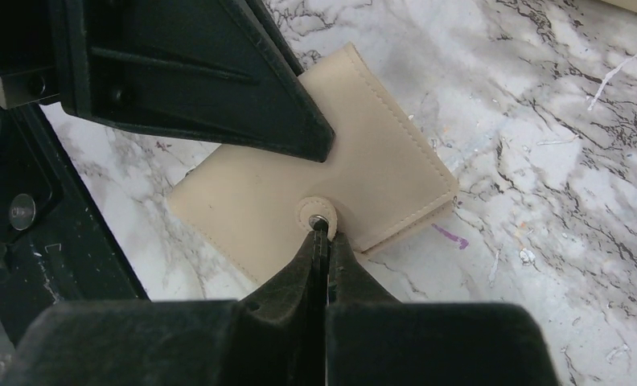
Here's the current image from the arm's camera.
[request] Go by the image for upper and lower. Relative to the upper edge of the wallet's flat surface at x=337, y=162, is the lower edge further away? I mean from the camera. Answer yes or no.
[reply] yes
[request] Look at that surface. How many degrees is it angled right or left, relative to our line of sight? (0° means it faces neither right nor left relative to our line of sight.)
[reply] left by 5°
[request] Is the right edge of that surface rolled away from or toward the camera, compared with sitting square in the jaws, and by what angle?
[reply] toward by 4°
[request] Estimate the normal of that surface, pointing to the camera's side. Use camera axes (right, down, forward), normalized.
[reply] x=-0.13, y=0.43, z=-0.89
